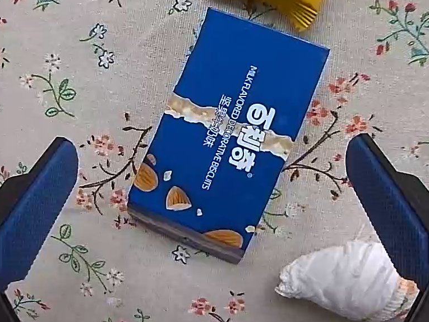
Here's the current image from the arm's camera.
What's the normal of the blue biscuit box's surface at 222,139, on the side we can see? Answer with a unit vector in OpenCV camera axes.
(-0.15, 0.10, -0.98)

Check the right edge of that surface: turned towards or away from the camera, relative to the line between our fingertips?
towards the camera

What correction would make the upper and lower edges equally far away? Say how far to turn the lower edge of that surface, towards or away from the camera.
turn it 2 degrees towards the camera

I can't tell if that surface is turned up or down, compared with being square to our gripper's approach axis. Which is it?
up

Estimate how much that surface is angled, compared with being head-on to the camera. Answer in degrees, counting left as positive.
7

